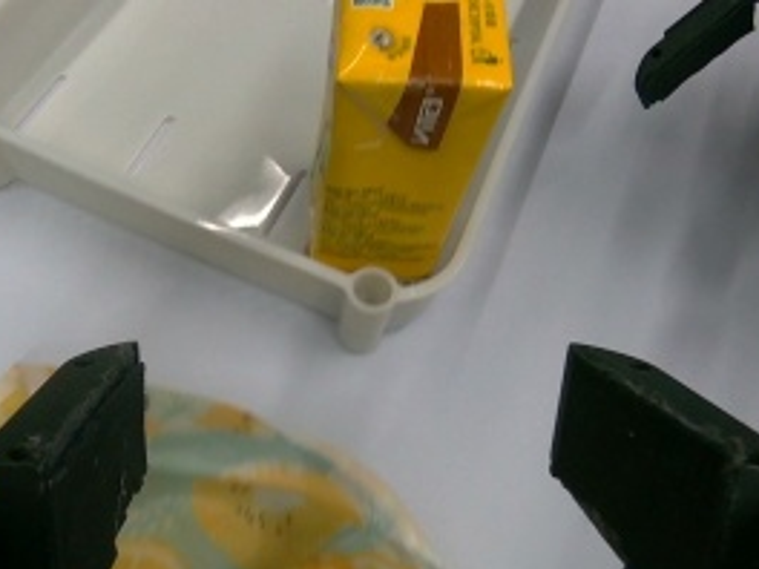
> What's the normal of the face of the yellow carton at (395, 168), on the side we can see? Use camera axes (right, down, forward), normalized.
(0.00, 0.82, -0.57)
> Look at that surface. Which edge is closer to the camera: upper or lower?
Upper.
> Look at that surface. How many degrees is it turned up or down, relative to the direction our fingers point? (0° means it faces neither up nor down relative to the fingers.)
Down by 44 degrees.
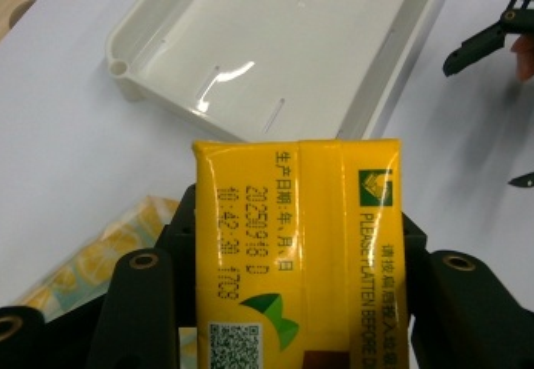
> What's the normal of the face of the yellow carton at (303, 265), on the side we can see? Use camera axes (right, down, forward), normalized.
(0.04, -0.07, -1.00)
